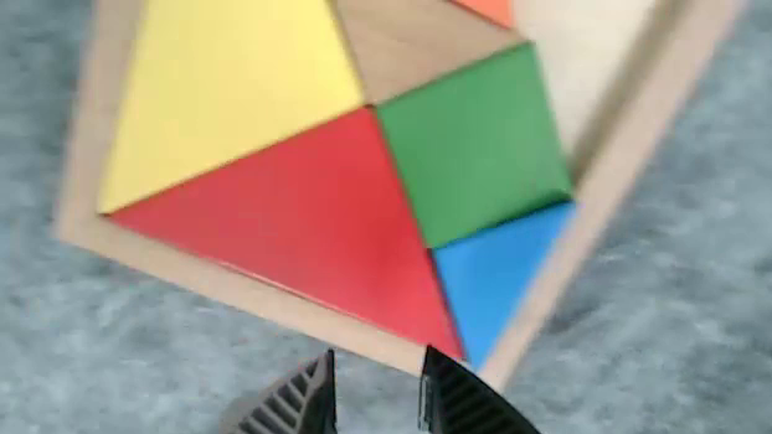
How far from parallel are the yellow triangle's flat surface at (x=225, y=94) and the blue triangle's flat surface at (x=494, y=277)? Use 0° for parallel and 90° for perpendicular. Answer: 5 degrees
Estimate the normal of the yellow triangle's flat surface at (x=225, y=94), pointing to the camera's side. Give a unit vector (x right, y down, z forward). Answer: [-0.01, 0.25, -0.97]
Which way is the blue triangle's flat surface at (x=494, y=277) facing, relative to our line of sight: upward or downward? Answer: down
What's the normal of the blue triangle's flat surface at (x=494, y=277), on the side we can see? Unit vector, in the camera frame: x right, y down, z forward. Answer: [0.02, 0.33, -0.94]
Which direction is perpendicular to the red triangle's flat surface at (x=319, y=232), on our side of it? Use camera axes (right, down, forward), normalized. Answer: [0.03, 0.33, -0.94]
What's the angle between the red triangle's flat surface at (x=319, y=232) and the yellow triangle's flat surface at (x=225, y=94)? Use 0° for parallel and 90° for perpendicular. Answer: 5 degrees
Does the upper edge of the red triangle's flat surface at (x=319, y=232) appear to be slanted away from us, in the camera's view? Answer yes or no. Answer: no
